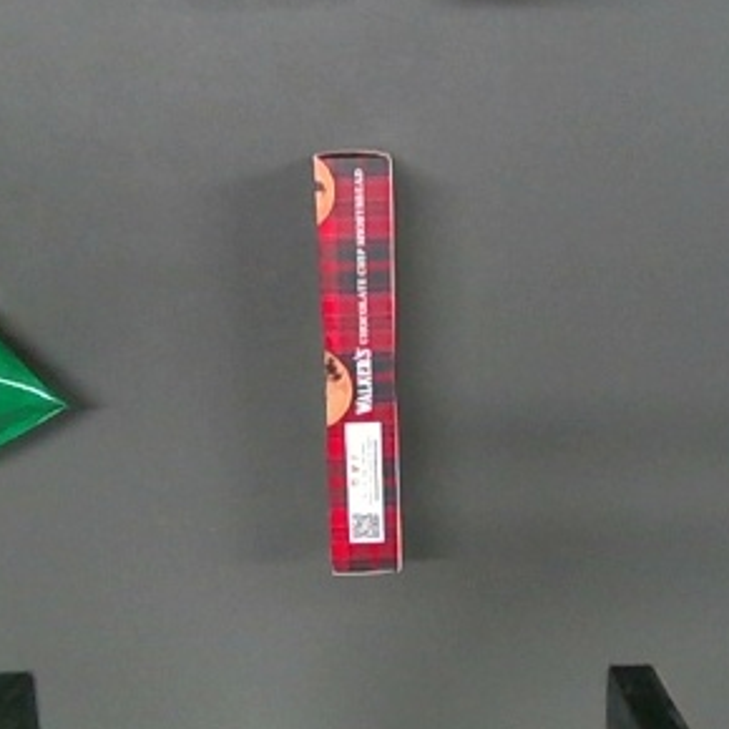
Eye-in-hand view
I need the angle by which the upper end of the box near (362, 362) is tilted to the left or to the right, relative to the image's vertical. left by 1 degree
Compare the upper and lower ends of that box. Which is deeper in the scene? lower
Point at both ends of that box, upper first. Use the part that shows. (358, 152) and (366, 573)
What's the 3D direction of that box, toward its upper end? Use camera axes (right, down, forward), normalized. [-0.02, -0.98, -0.22]
